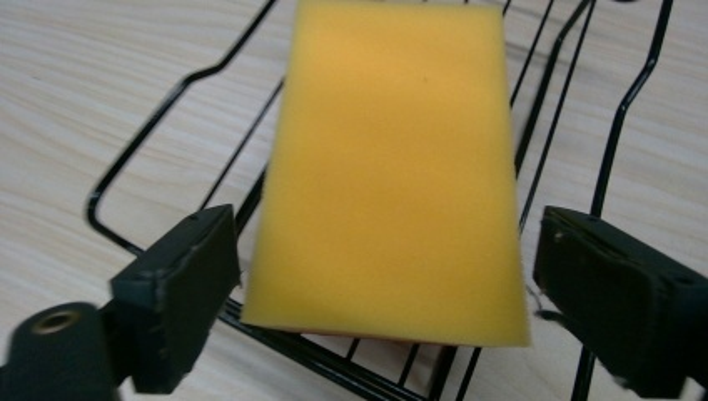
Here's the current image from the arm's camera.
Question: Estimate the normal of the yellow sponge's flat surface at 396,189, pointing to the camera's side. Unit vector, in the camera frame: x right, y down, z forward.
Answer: x=0.00, y=-0.23, z=-0.97

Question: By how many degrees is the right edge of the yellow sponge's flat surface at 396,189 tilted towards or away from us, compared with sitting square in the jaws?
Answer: Towards us by 1 deg

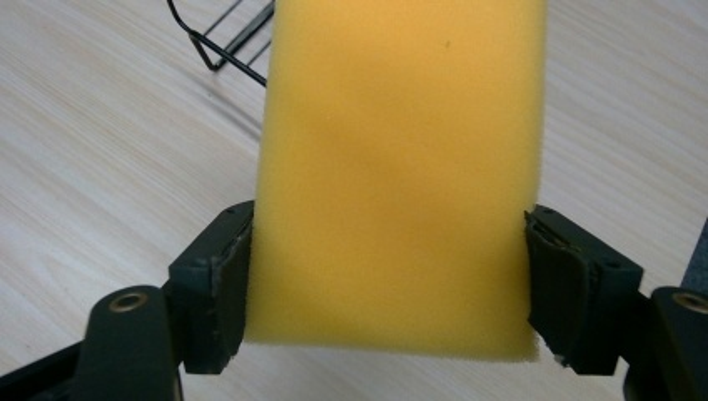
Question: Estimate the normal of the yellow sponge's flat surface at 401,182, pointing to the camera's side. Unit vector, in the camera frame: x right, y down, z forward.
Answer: x=0.01, y=-0.05, z=-1.00

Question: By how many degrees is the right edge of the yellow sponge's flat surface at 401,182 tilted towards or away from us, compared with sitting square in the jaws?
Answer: 0 deg

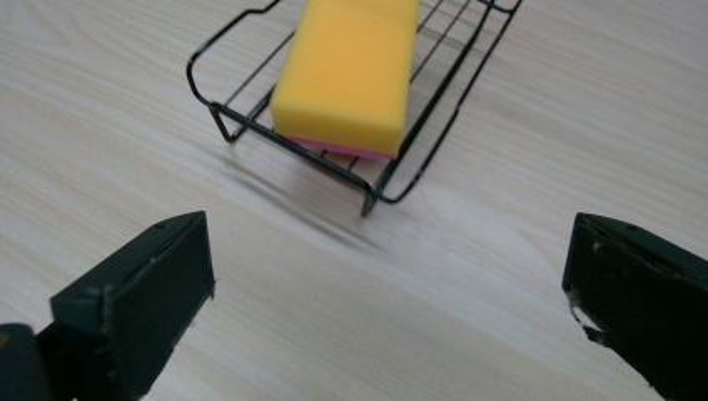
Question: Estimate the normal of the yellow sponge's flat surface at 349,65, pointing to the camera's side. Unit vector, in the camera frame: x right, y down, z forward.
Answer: x=0.06, y=-0.42, z=-0.91

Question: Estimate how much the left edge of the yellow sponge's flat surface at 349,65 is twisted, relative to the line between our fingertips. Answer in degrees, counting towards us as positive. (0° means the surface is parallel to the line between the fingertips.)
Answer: 3

